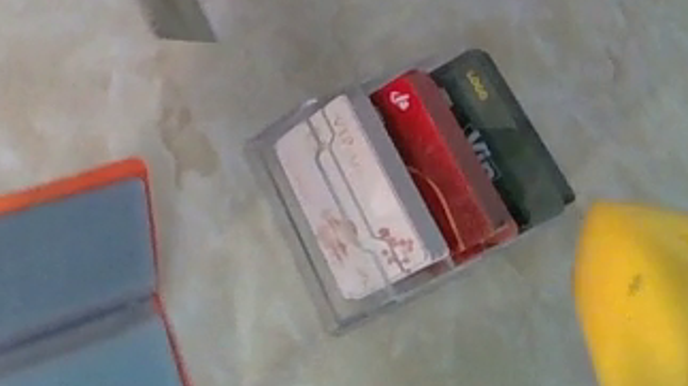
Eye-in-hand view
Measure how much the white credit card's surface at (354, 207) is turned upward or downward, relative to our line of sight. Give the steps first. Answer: Normal (right, down, forward): x=-0.56, y=0.17, z=-0.81
Result: 13° down
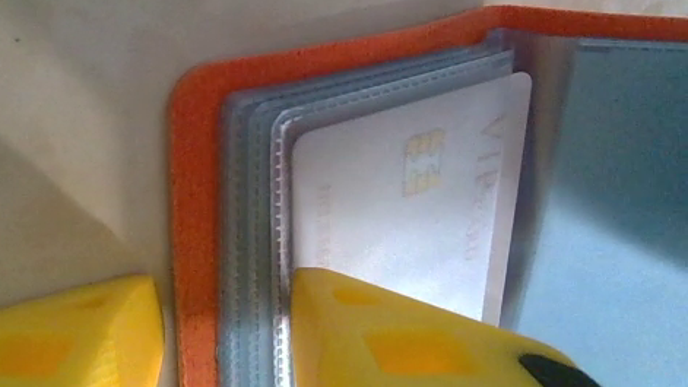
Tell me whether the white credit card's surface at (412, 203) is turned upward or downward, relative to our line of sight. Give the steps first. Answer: Normal (right, down, forward): x=0.64, y=0.40, z=-0.65
Result: Down
